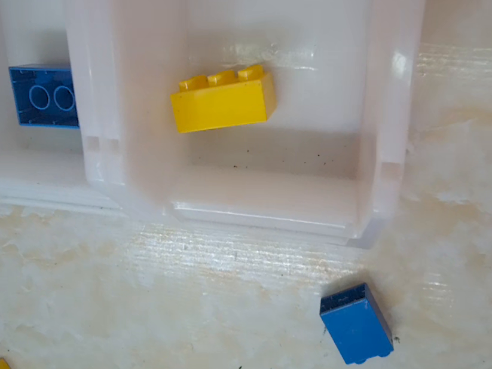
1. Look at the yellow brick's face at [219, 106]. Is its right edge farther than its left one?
No.
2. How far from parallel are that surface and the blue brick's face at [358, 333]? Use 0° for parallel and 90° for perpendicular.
1 degree.
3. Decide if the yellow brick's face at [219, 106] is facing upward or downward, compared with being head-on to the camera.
Down.
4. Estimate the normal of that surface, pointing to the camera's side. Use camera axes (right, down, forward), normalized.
x=-0.22, y=0.35, z=-0.91
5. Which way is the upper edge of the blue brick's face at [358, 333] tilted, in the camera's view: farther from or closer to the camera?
Closer.
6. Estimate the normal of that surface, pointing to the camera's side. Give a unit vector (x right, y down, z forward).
x=-0.23, y=0.34, z=-0.91
